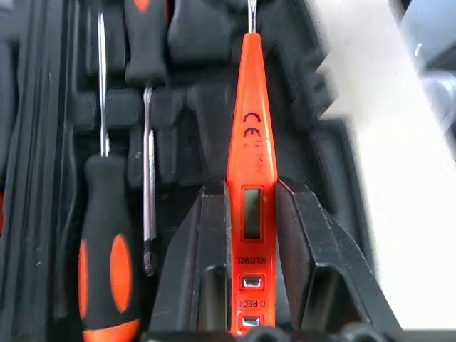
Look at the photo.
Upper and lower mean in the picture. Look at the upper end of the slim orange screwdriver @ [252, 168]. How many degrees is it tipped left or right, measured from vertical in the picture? 0 degrees
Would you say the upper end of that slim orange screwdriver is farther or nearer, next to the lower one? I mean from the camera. farther
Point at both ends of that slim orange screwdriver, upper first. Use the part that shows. [251, 0] and [253, 335]
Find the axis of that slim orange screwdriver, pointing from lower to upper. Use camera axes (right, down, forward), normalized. (0.01, -0.99, 0.13)
